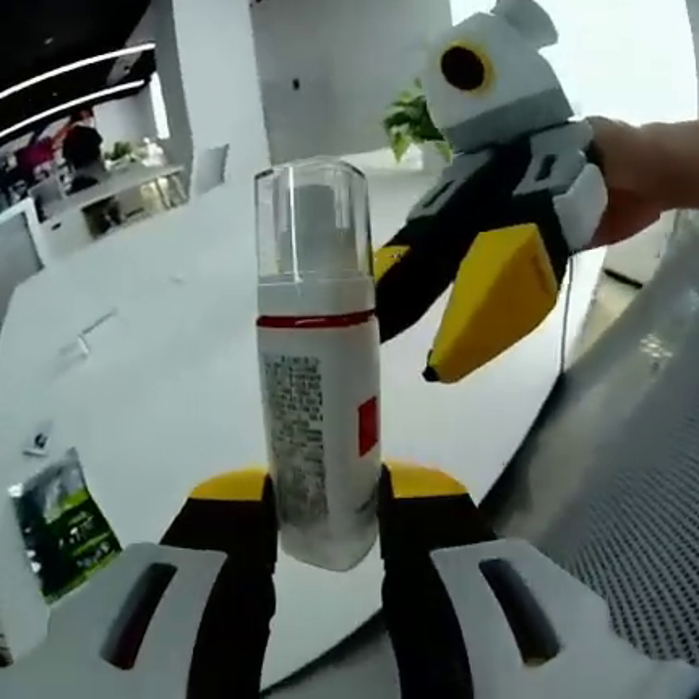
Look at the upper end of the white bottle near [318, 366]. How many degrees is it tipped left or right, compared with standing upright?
right by 8 degrees
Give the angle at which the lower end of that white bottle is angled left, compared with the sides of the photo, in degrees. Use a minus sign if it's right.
-3
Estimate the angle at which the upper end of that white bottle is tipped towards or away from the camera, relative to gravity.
away by 32 degrees
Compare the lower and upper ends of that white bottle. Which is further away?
lower
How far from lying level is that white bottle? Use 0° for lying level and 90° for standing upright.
57 degrees
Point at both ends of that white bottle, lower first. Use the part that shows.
[331, 570] and [309, 159]
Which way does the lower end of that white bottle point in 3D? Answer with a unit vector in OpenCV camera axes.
(0.04, 0.99, 0.15)
